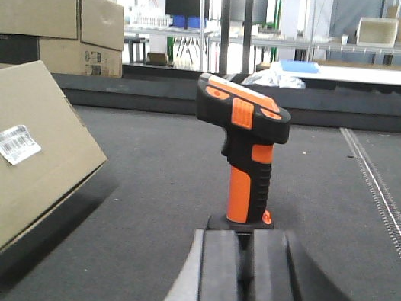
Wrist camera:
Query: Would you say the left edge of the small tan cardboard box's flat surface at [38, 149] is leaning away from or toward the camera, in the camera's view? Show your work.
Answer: Normal (right, down, forward): [0.85, -0.37, -0.37]
Result: toward
